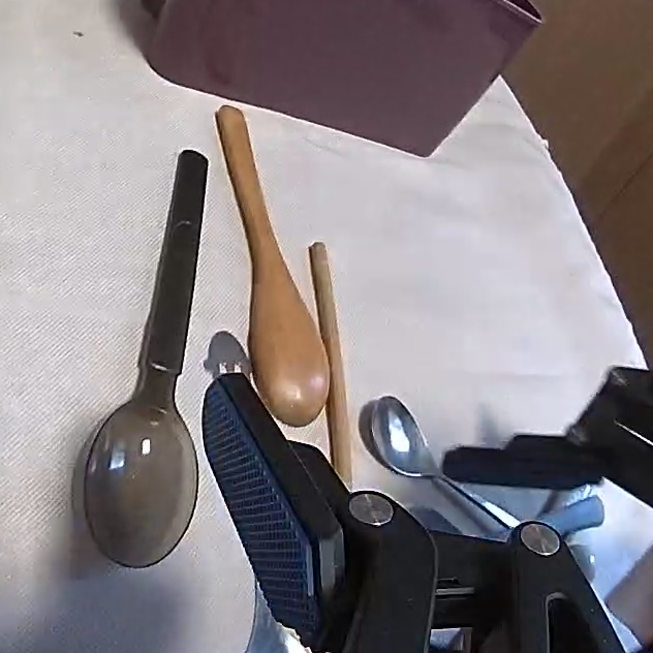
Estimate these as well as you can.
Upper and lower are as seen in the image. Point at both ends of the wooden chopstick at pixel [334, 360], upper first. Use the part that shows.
[316, 242] and [344, 478]

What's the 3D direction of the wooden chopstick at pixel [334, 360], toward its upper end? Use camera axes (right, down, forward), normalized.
[-0.13, -0.86, 0.50]

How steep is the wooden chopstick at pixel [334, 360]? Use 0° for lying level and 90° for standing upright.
0°.

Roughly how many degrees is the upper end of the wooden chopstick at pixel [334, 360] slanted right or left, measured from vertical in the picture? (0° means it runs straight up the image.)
Left by 7°.

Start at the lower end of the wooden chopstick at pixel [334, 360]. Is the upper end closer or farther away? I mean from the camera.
Farther away.

